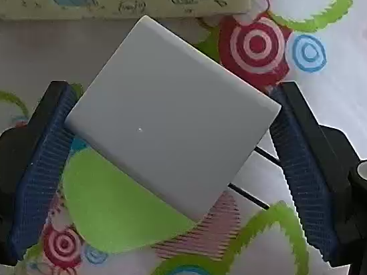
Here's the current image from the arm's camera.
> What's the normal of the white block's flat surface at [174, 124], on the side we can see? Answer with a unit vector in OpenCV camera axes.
(-0.03, 0.04, -1.00)
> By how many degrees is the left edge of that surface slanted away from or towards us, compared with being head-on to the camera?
Away by 3°.
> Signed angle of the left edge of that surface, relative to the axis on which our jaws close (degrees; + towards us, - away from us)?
-3
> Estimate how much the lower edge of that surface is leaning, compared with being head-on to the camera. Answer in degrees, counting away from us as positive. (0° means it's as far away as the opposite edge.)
0
